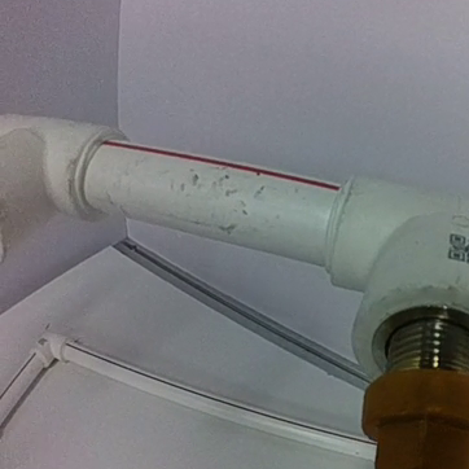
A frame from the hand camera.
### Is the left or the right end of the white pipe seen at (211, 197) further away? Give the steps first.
Ends: right (333, 230); left (87, 166)
Axis, left to right (right, down, forward): [0.90, 0.26, -0.34]
Result: Left

